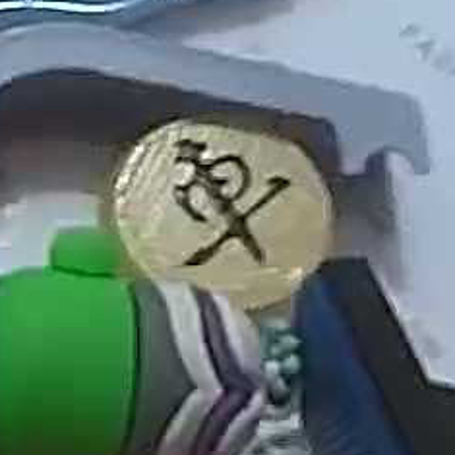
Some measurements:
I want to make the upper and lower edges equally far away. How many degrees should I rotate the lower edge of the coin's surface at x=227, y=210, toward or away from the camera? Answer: turn it 22° away from the camera
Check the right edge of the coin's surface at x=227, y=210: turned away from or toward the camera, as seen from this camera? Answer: away from the camera
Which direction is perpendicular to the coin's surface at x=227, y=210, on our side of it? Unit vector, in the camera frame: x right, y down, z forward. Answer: [0.21, -0.36, -0.91]
